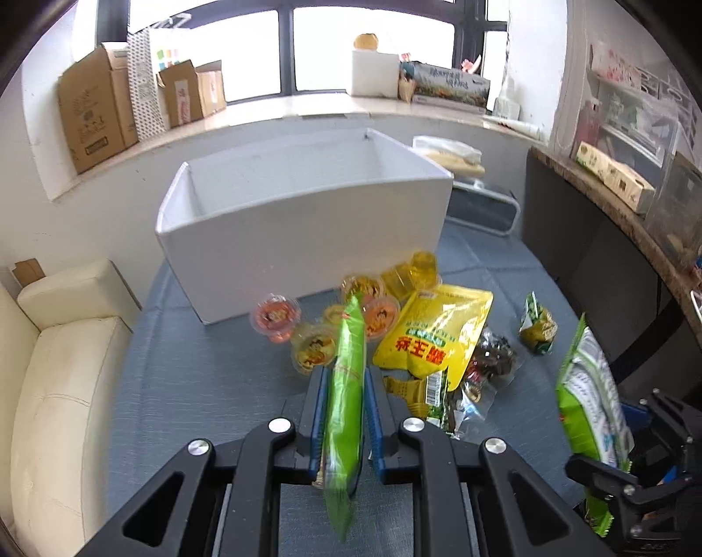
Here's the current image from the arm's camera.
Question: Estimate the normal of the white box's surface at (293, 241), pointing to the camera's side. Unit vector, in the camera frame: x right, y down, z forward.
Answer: x=0.38, y=0.65, z=-0.66

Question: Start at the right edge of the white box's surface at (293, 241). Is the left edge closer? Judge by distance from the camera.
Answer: yep

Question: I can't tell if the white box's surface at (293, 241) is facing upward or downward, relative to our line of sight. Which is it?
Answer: downward

